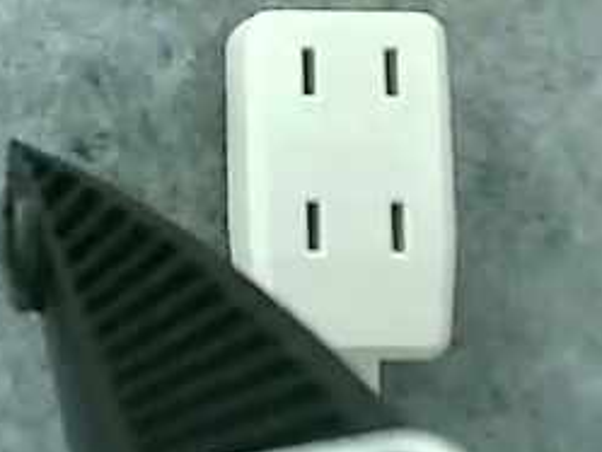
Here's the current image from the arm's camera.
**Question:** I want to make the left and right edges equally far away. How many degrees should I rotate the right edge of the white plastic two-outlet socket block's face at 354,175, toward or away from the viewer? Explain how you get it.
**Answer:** Normal (right, down, forward): (0.21, 0.03, -0.98)
Result: Turn it toward the viewer by 15 degrees

